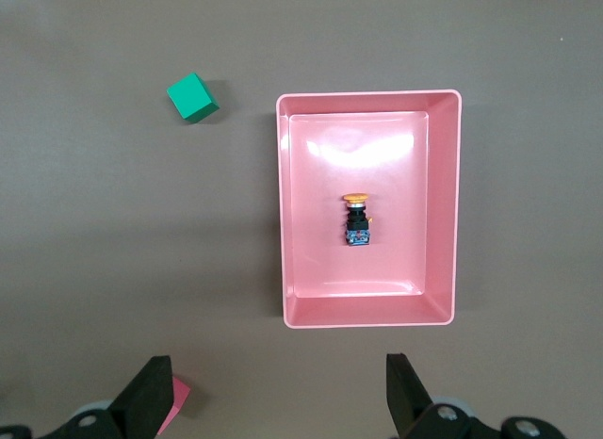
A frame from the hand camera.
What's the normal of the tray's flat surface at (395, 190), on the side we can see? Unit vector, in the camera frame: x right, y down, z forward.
(-0.03, 0.14, -0.99)
